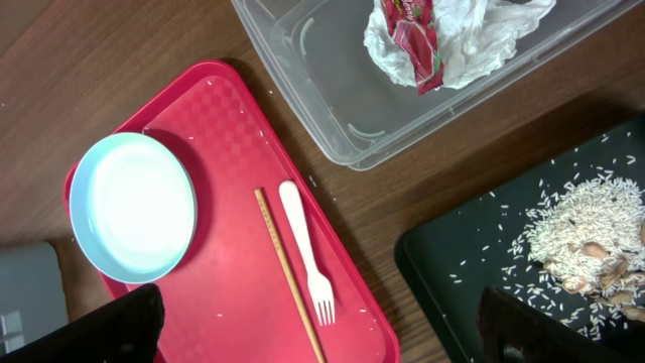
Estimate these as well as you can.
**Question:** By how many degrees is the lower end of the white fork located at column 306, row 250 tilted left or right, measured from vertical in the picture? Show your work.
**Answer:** Ends: lower column 330, row 324; upper column 285, row 181
Result: 18° right.

